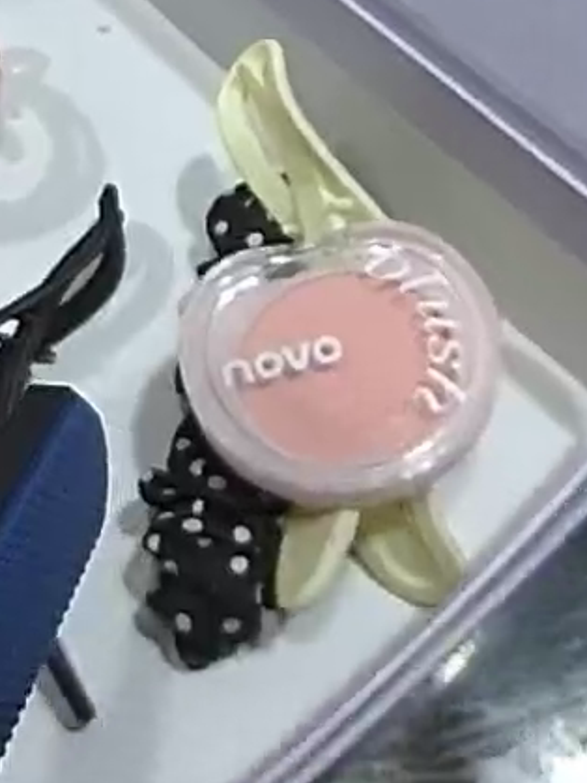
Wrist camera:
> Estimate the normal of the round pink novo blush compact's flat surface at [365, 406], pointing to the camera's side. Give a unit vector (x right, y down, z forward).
(-0.11, -0.39, -0.91)
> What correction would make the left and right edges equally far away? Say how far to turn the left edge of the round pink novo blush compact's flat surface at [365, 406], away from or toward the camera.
Turn it 3° toward the camera
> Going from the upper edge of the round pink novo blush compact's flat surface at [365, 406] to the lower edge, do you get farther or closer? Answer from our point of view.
Closer
